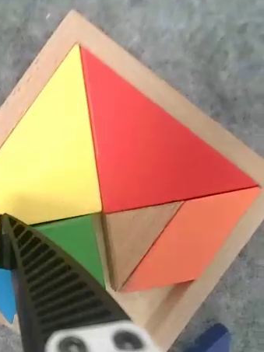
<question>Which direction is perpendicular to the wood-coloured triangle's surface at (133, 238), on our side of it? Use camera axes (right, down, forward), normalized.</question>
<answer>(0.37, 0.14, -0.92)</answer>
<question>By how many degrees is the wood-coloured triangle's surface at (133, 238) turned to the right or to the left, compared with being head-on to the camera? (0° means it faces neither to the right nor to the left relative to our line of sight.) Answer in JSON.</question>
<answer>{"direction": "right", "degrees": 23}</answer>
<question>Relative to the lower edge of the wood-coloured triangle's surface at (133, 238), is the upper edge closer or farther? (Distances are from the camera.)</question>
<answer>closer</answer>
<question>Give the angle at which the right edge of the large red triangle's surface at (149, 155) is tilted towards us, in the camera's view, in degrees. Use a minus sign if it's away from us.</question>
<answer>-26</answer>
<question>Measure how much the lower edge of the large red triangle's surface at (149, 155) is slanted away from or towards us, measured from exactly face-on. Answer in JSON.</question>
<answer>{"direction": "away", "degrees": 5}</answer>
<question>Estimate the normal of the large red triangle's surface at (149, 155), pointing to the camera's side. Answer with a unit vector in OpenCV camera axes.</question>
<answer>(0.40, 0.13, -0.91)</answer>
